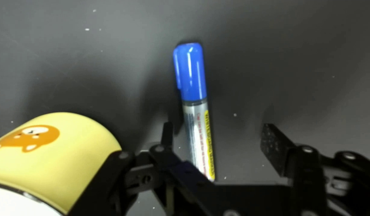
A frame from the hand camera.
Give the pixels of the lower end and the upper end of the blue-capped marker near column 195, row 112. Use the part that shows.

column 206, row 182 and column 185, row 43

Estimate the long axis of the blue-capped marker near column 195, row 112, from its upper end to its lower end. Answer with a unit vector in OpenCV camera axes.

(0.15, 0.93, 0.33)

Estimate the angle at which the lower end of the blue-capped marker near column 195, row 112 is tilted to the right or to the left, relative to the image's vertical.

8° right

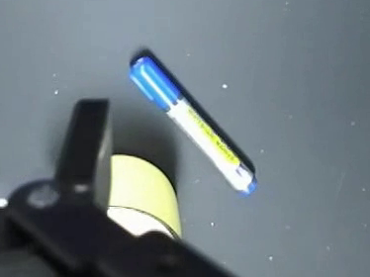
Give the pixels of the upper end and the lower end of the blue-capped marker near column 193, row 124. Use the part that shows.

column 135, row 60 and column 253, row 189

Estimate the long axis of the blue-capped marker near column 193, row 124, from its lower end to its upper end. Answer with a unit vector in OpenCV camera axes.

(-0.65, -0.70, -0.30)

